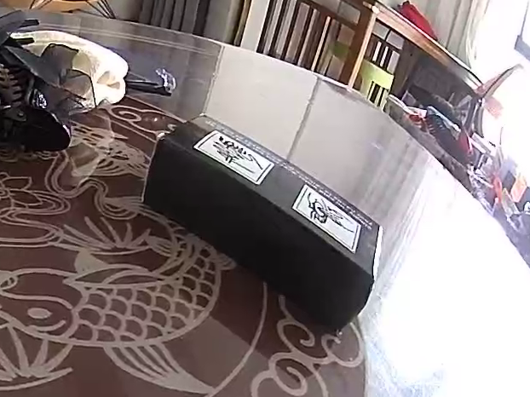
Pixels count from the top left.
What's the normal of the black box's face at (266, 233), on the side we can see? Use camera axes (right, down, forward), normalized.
(-0.27, 0.33, -0.91)
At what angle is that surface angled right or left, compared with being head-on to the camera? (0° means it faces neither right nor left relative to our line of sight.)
17° left.
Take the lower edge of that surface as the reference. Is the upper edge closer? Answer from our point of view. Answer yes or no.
Yes.
